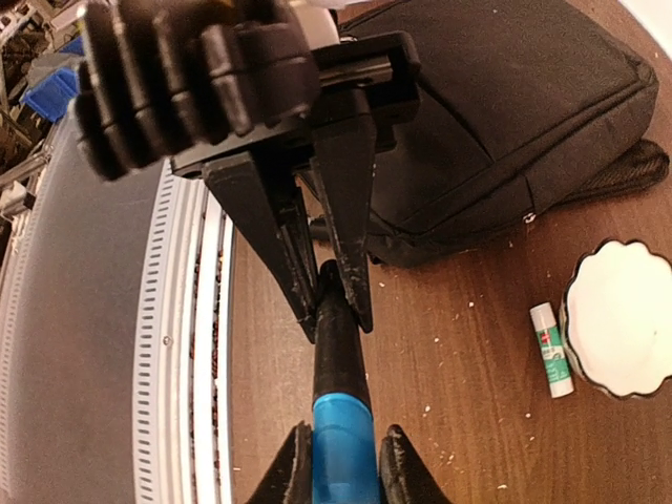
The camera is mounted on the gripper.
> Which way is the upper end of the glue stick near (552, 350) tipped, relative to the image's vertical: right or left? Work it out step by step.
Ends: upper (538, 305); lower (564, 395)
Result: Left
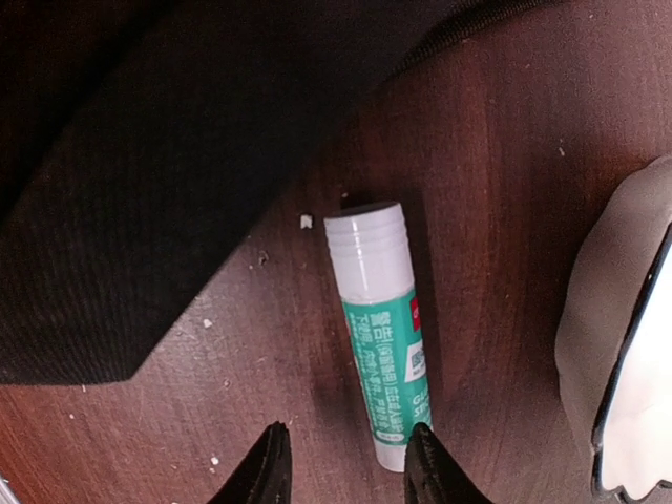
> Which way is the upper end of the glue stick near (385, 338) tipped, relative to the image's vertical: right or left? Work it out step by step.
Ends: upper (363, 205); lower (404, 472)
Result: Left
